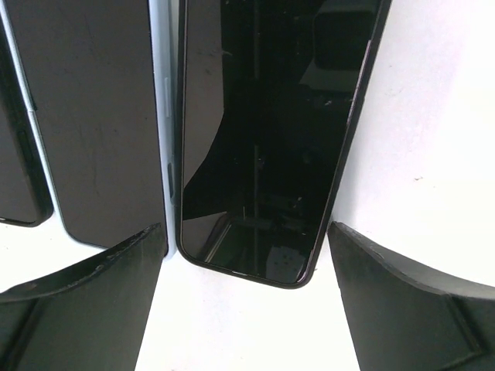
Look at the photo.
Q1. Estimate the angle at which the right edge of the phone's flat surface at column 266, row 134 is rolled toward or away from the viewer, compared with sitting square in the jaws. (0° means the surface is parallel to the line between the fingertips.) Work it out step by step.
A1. Normal (right, down, forward): x=-0.21, y=0.42, z=-0.88
Line between the fingertips: x=1.00, y=-0.01, z=-0.01
Result: 12 degrees toward

